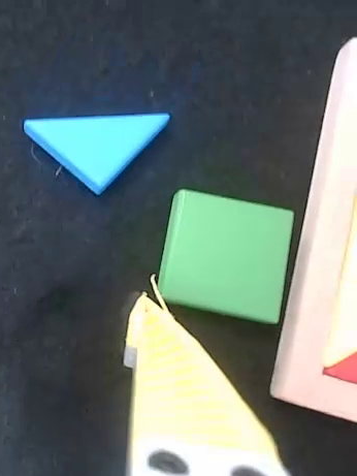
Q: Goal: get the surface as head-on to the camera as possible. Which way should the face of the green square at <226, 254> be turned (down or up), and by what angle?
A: turn it 7° down
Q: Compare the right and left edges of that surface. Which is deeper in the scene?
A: right
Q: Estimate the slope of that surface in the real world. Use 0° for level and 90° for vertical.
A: 1°
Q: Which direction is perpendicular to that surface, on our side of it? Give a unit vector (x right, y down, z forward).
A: [0.26, -0.14, -0.96]
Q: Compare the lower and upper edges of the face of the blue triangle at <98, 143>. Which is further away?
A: upper
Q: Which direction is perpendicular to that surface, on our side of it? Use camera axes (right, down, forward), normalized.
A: [0.22, -0.22, -0.95]
